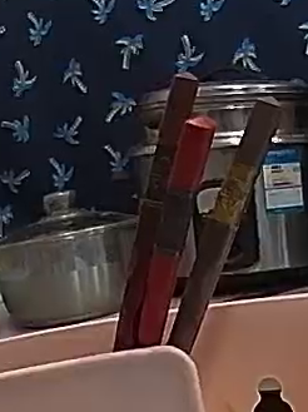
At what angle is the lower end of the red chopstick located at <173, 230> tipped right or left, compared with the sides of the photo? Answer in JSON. {"direction": "left", "degrees": 14}
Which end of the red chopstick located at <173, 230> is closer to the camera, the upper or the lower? The upper end.
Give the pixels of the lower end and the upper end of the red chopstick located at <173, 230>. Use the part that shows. <147, 347> and <203, 116>
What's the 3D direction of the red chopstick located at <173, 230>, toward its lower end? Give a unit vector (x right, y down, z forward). x=-0.17, y=0.89, z=0.41
